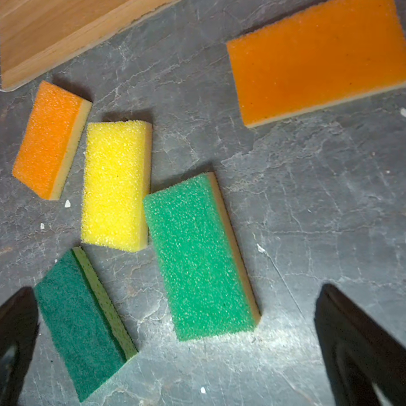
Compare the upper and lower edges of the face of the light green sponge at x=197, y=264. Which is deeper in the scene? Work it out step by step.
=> Normal (right, down, forward): [-0.36, 0.09, -0.93]
Result: Lower
